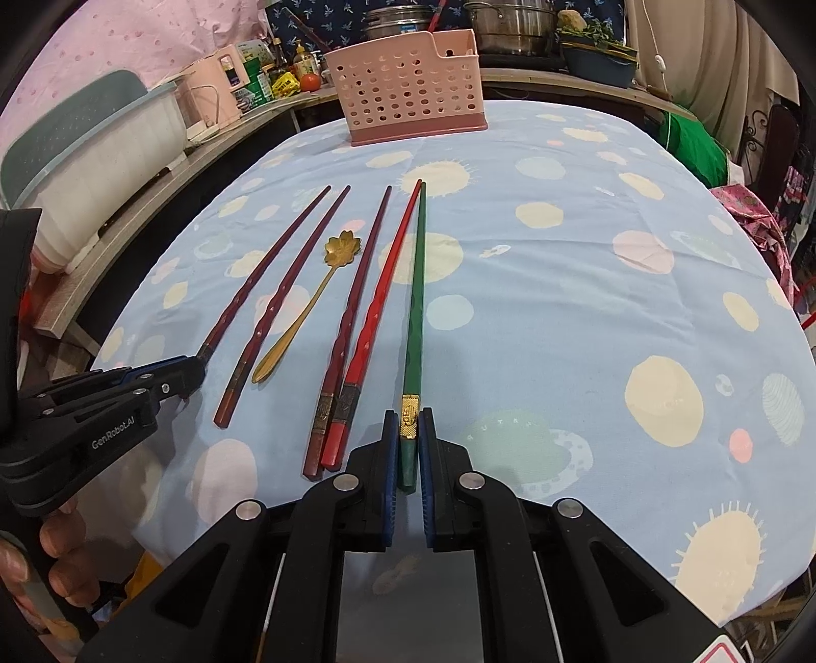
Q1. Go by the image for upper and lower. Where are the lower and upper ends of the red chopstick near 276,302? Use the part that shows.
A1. 218,426 and 349,186

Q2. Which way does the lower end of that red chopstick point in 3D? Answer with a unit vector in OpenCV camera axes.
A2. (-0.18, 0.79, -0.58)

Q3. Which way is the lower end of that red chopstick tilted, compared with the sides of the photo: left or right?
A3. Left

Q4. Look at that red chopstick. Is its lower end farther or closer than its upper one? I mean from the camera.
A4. Closer

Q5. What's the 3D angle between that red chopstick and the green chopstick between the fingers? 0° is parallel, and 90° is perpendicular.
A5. 8°

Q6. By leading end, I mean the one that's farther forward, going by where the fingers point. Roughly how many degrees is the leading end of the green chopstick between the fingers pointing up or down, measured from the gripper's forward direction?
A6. Up by 39°

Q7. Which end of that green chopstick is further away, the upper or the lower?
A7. The upper end

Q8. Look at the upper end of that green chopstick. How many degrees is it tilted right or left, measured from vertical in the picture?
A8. Right by 3°

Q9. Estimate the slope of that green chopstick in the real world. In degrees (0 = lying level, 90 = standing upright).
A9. 2°

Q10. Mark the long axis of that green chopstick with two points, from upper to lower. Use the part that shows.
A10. 423,181 and 405,493

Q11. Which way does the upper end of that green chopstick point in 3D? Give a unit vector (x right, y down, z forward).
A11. (0.06, -0.78, 0.62)

